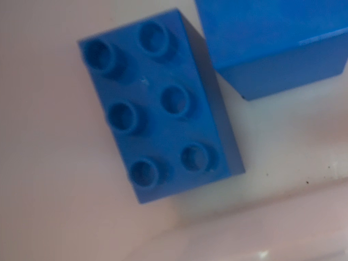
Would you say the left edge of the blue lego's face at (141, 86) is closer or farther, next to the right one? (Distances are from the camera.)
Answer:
farther
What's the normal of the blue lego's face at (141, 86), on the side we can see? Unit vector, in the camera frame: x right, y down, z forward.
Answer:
(-0.51, -0.05, -0.86)
